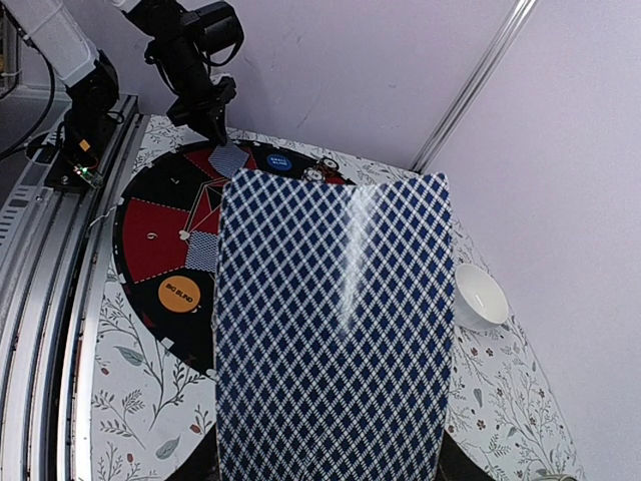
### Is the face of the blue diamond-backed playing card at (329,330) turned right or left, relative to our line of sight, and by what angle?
2 degrees right

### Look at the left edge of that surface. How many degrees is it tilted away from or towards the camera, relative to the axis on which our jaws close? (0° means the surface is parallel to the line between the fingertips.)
2 degrees towards

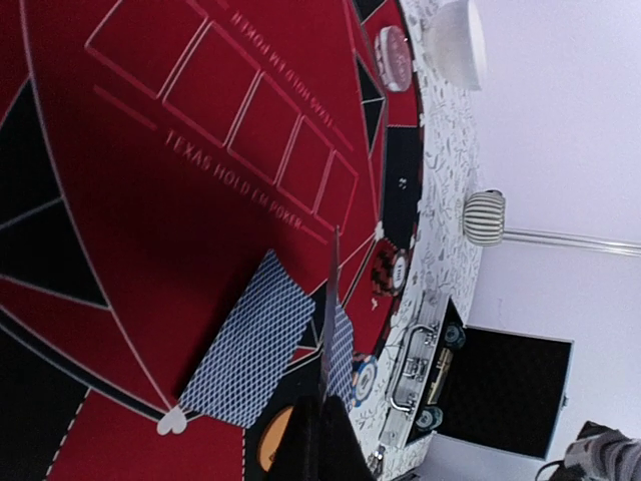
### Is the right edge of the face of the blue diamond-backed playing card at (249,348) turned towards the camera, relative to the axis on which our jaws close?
No

